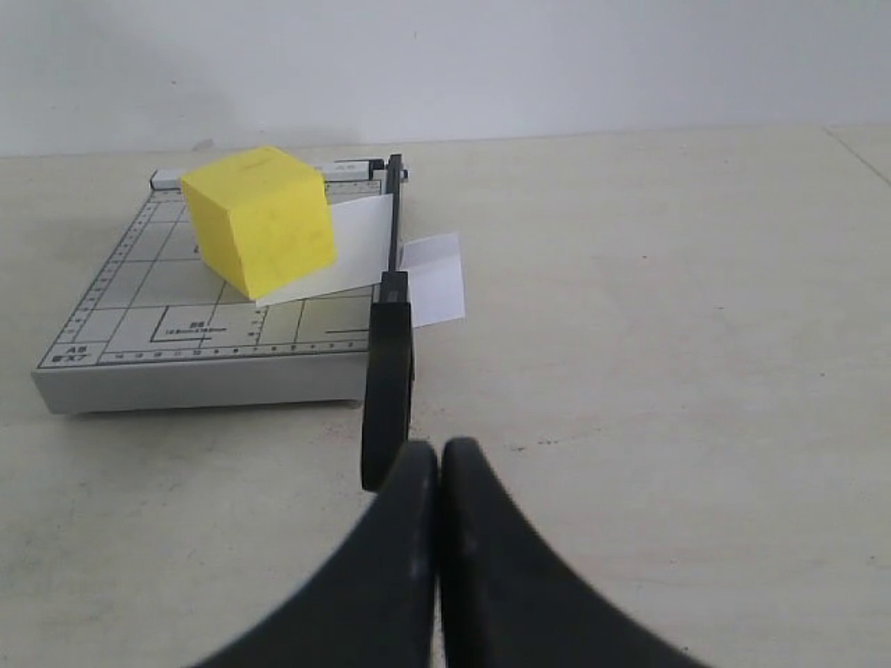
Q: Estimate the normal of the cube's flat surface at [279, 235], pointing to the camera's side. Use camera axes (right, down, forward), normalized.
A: (0.67, 0.45, -0.59)
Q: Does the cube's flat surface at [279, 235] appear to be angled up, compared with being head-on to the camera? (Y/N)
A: N
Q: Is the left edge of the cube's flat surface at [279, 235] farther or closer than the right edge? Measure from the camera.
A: Closer
